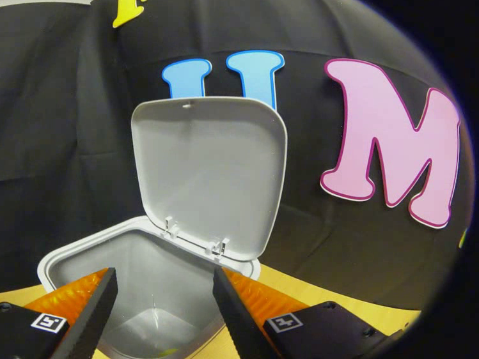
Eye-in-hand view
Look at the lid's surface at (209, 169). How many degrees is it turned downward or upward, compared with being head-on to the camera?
18 deg down.
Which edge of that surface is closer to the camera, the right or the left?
Right.
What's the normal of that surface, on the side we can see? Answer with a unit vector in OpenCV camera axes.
(-0.43, 0.29, -0.85)
